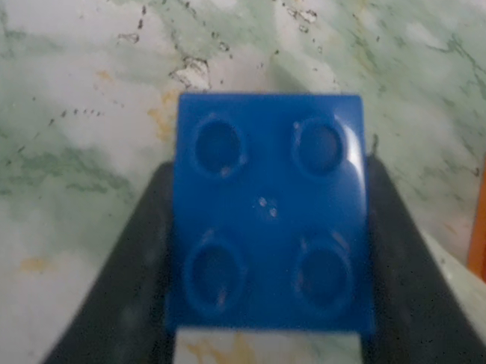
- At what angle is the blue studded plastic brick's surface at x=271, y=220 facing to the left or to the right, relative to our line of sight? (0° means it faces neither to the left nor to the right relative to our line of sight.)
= 0°
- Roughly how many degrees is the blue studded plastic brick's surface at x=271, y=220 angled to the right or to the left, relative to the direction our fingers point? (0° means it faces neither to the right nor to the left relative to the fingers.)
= 3° left
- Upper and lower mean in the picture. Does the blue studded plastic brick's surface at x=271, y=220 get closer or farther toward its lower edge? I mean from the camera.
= farther
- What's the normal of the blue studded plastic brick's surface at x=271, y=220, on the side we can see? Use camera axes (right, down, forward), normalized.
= x=-0.05, y=0.17, z=-0.98
